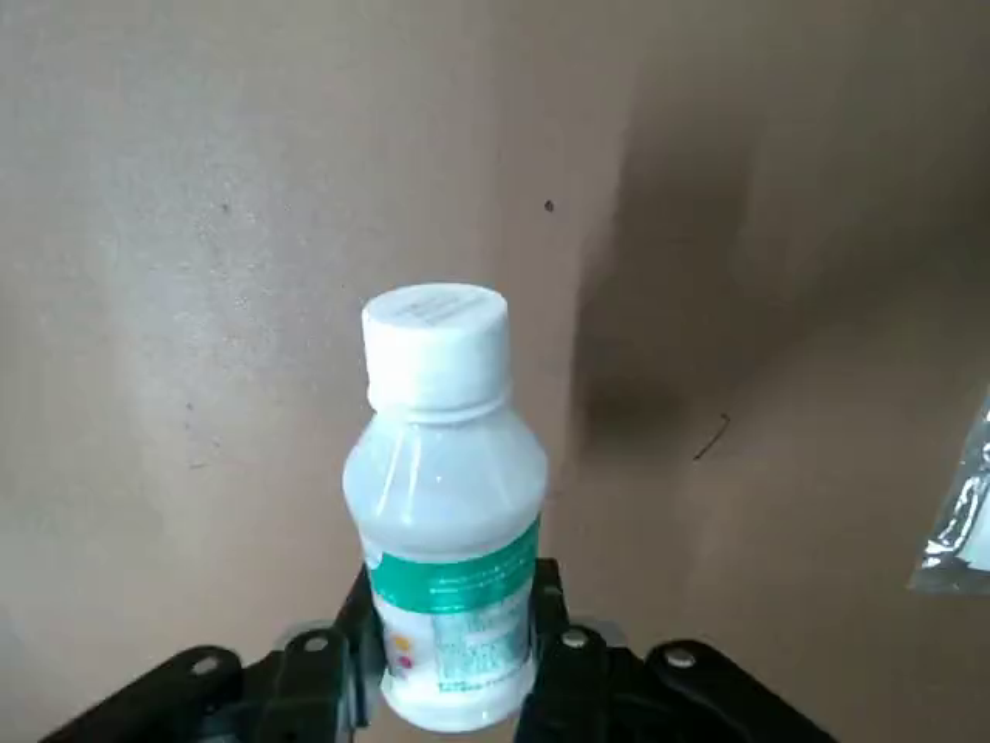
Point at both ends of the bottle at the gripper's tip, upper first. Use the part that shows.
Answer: x=437, y=283 and x=459, y=732
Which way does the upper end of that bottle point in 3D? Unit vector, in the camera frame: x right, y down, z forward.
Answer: x=-0.03, y=-0.97, z=-0.24
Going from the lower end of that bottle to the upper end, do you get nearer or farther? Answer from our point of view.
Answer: nearer
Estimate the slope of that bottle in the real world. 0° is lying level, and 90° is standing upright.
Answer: 12°
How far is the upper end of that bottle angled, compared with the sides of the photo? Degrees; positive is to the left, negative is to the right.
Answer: 3
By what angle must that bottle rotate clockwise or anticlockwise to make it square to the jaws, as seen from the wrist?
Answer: turn it clockwise by 1°
